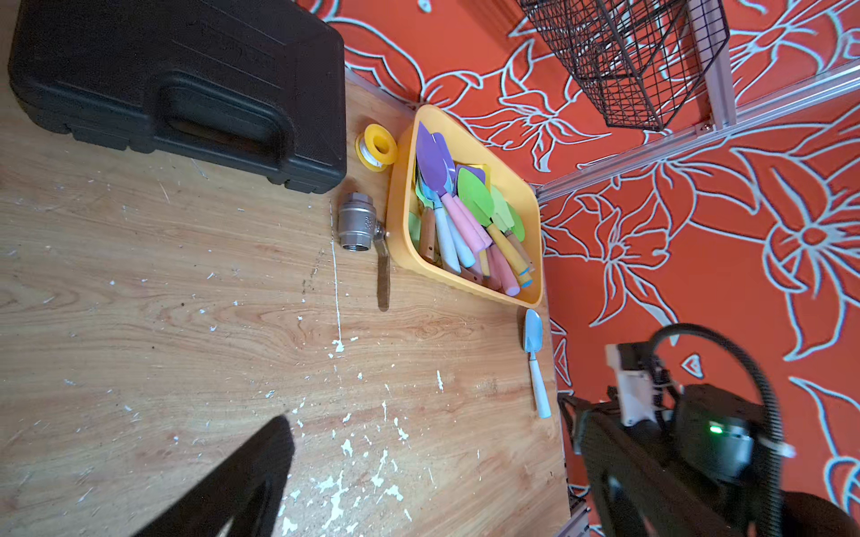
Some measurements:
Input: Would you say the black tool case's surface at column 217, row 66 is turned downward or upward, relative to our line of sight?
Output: Upward
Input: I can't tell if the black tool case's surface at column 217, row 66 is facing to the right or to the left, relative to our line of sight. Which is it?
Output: To the right
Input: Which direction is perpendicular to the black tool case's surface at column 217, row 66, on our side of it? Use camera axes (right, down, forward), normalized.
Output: [0.68, -0.18, -0.71]
